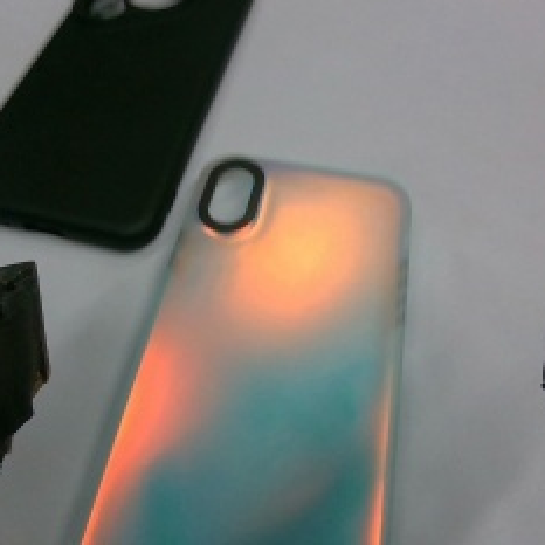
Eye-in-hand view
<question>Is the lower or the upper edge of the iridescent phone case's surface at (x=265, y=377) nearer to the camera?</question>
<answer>lower</answer>
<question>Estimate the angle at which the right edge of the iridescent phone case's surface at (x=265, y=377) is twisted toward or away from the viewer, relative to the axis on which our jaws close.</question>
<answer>1 degree away</answer>
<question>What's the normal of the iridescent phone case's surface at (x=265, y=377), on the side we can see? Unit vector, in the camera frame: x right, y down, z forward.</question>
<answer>[0.06, -0.48, -0.88]</answer>
